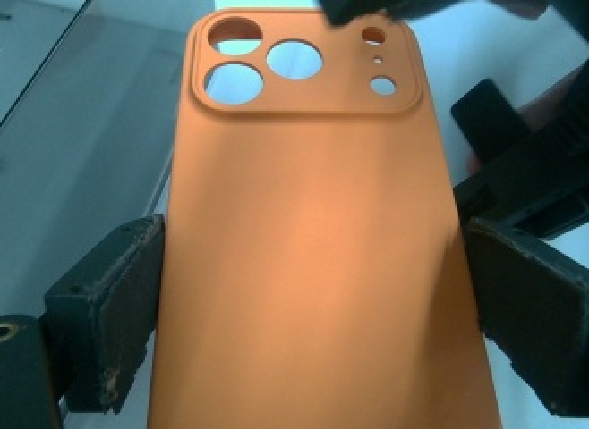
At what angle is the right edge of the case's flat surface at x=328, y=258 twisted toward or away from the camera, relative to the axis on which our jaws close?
away by 3°

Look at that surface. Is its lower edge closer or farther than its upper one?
closer

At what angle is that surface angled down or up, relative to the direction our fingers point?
up by 38°

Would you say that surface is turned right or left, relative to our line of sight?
right

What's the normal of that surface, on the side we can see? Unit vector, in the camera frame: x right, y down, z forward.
[0.08, -0.34, -0.94]

